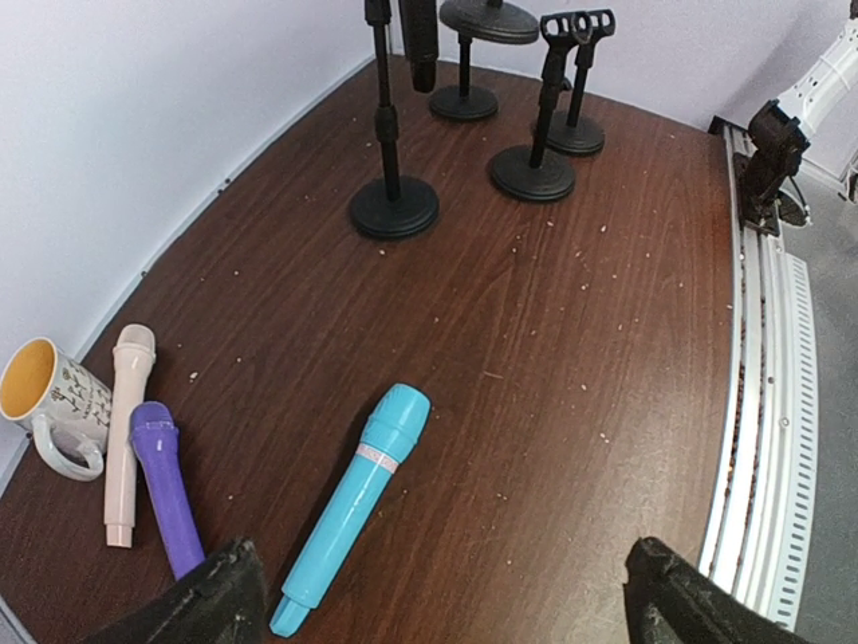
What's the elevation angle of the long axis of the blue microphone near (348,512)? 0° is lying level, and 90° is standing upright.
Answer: 4°
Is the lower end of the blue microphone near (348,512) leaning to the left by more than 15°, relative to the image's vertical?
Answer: yes
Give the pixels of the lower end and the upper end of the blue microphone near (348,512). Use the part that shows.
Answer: (278,635) and (417,390)
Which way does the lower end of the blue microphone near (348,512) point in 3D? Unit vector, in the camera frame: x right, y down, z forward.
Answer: x=-0.47, y=0.78, z=-0.42
